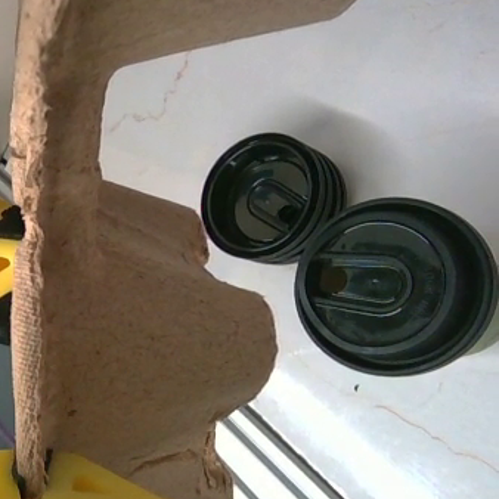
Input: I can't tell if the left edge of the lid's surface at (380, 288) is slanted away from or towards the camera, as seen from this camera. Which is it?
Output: Away from the camera
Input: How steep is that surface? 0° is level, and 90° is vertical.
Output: 0 degrees
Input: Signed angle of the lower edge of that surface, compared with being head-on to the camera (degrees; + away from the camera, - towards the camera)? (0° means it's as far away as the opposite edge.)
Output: -6
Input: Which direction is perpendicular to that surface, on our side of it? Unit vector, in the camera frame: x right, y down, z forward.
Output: [-0.51, -0.15, -0.85]
